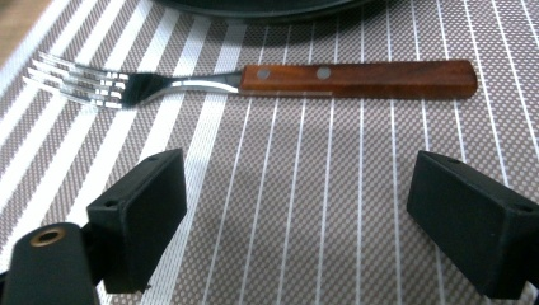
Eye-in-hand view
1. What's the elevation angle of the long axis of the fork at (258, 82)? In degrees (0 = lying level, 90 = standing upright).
3 degrees
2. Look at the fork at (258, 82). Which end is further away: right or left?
The left end
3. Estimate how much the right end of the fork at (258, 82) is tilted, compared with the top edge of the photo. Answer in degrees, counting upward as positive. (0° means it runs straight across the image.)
2
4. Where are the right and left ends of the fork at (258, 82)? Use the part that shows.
(478, 77) and (26, 89)
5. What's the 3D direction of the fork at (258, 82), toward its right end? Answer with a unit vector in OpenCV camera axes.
[0.97, 0.03, -0.23]
